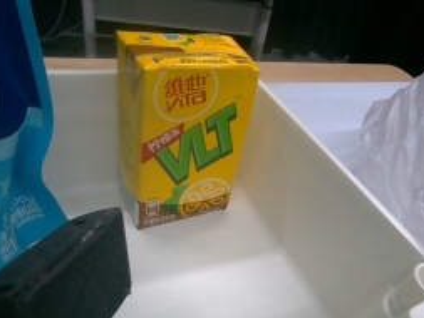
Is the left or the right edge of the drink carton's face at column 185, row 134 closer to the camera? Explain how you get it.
Normal (right, down, forward): x=0.41, y=0.58, z=-0.71
Result: the left edge
